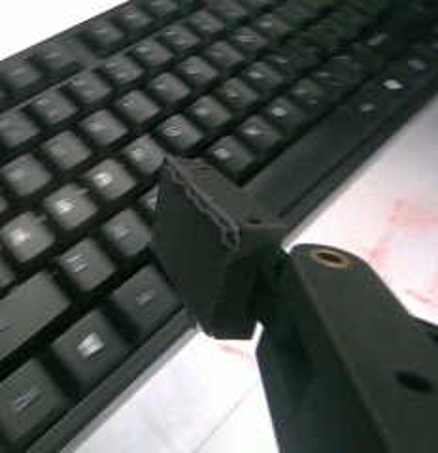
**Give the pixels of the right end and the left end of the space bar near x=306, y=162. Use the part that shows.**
x=357, y=115 and x=262, y=204

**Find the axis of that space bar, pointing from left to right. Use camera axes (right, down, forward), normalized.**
(0.55, -0.55, 0.63)

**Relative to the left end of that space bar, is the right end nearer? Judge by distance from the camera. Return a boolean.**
False

